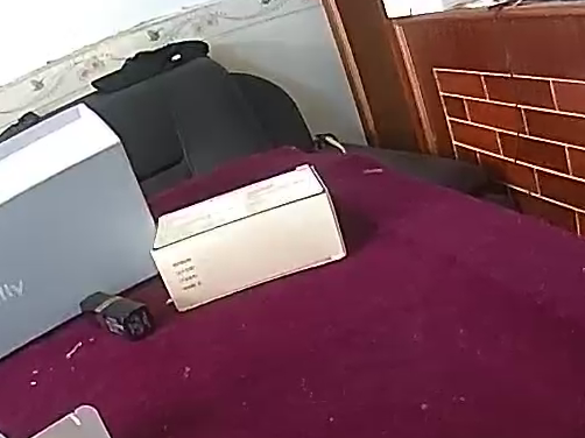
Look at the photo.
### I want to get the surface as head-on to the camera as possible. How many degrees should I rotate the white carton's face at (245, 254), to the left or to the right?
turn it left by 1°

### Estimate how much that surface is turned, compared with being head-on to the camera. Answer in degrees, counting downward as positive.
17

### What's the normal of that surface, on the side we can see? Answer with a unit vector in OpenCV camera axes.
(0.08, 0.24, -0.97)

